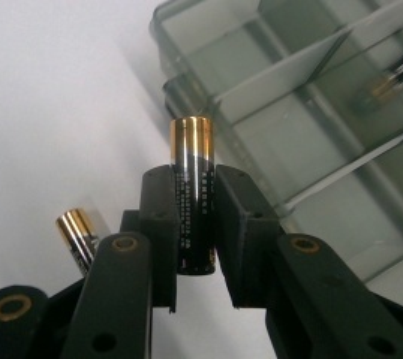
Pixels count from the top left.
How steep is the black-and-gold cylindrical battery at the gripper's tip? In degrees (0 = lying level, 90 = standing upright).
8°

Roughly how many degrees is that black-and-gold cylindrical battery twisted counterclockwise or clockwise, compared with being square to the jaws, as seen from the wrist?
CCW by 1°

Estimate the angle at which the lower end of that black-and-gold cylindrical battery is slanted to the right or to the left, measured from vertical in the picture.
right by 1°

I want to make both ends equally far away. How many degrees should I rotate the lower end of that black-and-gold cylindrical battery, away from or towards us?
turn it away from us by 2°

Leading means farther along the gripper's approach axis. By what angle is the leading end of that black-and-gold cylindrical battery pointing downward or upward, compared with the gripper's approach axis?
up by 68°

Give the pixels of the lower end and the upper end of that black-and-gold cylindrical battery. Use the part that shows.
x=196, y=274 and x=193, y=116

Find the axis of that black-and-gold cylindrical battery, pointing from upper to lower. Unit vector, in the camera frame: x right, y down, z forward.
(0.02, 1.00, -0.08)

